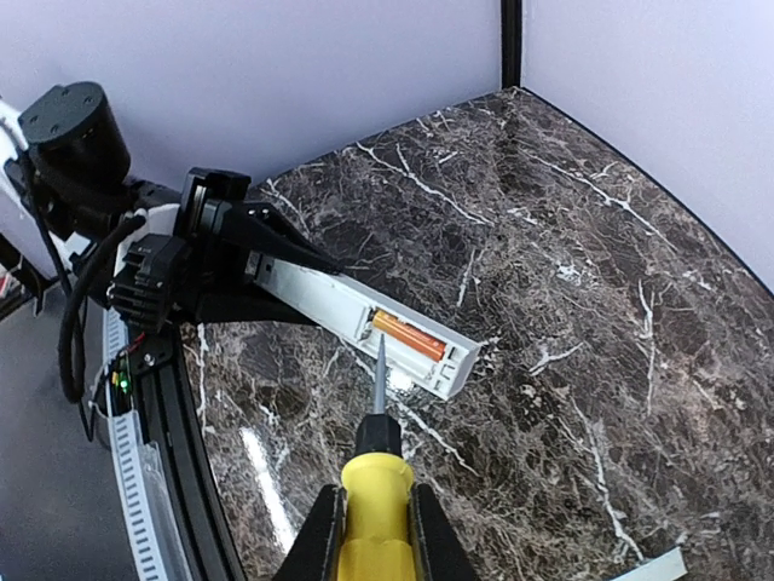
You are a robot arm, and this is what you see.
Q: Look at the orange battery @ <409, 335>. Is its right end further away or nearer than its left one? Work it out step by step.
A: Ends: right <444, 354>; left <373, 316>
Axis, left to right (right, down, forward): x=0.81, y=0.40, z=-0.43
Result: nearer
